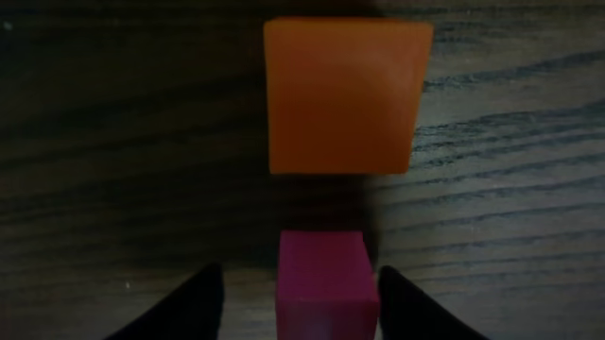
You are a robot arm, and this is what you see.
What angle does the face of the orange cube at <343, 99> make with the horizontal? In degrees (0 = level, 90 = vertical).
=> 2 degrees.
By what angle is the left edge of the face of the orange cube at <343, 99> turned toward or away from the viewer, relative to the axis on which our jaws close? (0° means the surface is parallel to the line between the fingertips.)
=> 2 degrees toward.
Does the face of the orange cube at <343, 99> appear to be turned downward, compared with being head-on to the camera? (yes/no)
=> Yes.
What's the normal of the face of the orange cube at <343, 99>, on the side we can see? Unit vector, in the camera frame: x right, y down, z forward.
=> x=-0.02, y=0.44, z=-0.90
